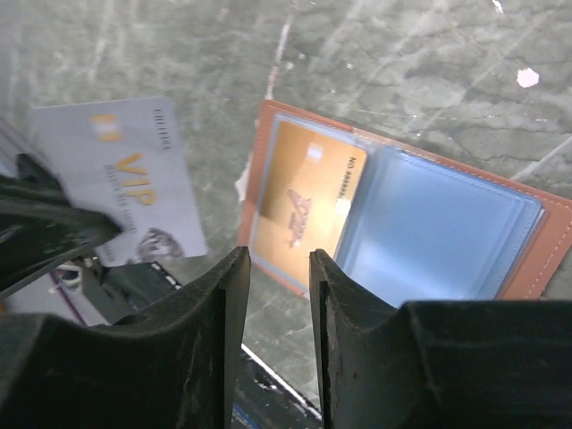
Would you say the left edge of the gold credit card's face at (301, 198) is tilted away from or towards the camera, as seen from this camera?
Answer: Away from the camera.
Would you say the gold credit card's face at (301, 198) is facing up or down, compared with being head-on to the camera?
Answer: Down.
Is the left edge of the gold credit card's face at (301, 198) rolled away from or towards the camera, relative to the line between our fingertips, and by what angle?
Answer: Away from the camera by 36°.
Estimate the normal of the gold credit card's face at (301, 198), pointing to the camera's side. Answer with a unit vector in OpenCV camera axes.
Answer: x=-0.60, y=0.21, z=-0.77
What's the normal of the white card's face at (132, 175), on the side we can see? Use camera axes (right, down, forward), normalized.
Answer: x=0.14, y=0.59, z=-0.79
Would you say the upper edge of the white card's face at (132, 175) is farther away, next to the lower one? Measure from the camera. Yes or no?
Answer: No.
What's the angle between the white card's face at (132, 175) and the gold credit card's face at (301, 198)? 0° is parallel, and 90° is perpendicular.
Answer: 49°.
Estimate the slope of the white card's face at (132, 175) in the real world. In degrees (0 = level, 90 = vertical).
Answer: 48°.
